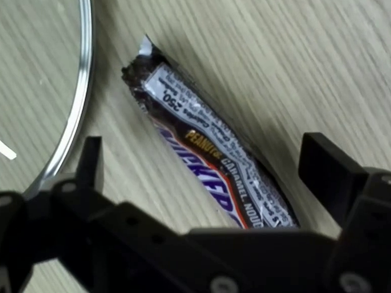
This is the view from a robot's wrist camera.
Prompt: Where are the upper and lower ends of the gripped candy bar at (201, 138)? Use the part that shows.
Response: (129, 51) and (283, 236)

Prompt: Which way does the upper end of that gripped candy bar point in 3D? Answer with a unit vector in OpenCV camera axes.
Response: (-0.62, -0.76, -0.20)

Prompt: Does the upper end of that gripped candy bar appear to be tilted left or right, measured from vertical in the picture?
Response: Left

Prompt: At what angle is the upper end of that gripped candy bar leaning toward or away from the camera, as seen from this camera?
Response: 12 degrees toward

